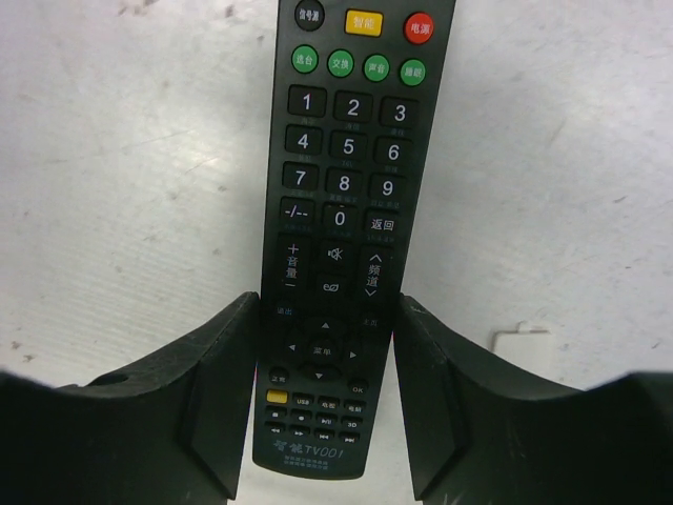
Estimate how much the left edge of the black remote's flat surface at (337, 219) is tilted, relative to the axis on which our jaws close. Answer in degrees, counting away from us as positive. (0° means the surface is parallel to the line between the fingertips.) 2
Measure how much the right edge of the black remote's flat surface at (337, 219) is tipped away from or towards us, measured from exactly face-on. 2 deg towards.
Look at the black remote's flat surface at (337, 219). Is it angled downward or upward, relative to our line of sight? Down.
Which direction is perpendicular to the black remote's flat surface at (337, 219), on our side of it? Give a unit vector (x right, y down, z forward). (-0.03, 0.36, -0.93)
